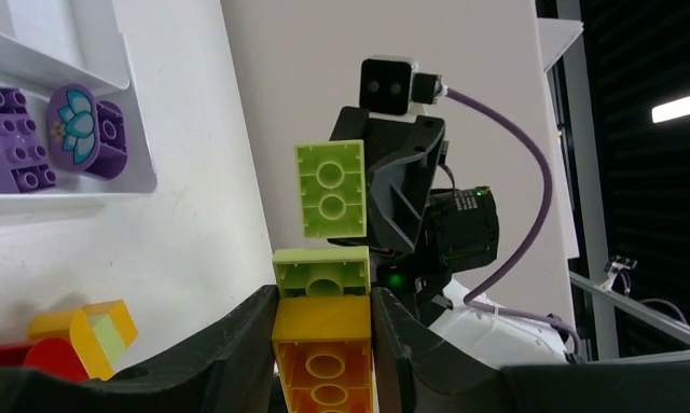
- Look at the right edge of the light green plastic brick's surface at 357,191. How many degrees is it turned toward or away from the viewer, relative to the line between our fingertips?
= 3 deg toward
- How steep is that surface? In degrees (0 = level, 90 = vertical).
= 89 deg
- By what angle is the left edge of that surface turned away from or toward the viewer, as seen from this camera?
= 2 deg away
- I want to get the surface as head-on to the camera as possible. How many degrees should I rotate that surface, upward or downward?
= Turn it 10 deg up
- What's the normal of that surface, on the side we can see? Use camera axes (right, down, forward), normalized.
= [-0.07, 0.20, -0.98]
